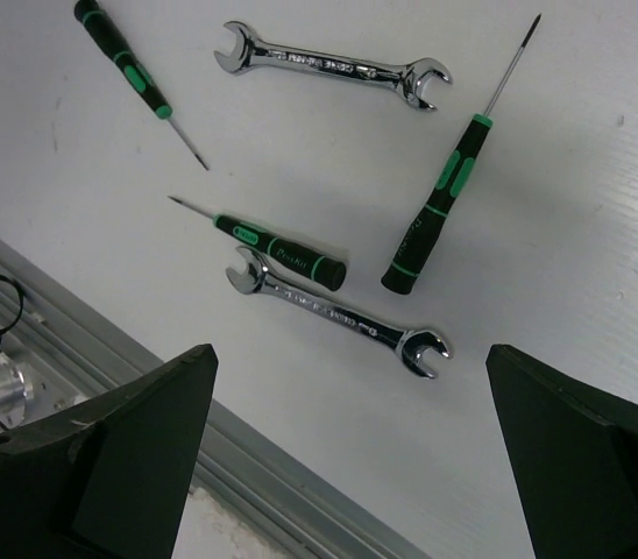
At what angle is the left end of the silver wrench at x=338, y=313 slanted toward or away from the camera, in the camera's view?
23° away.
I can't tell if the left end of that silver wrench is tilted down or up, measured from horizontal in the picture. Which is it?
Up.
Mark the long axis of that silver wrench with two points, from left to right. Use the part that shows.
x=229, y=263 and x=447, y=362
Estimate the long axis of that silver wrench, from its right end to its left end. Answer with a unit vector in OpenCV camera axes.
[-0.83, -0.36, 0.43]
